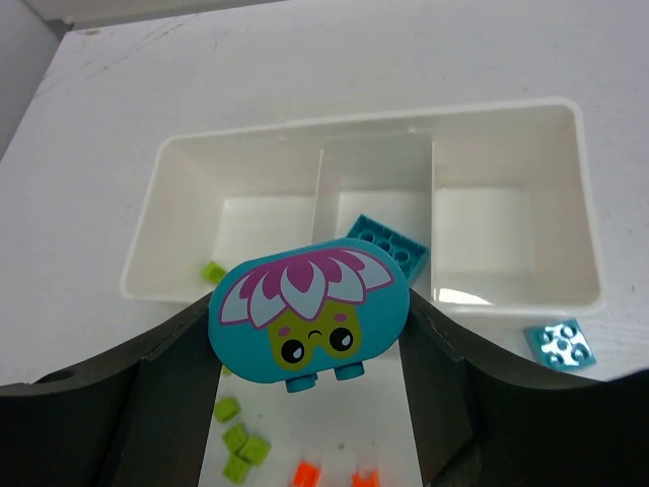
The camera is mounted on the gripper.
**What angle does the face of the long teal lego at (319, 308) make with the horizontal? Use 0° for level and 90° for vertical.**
23 degrees

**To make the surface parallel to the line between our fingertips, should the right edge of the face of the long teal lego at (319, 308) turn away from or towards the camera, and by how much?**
turn it 2 degrees towards the camera

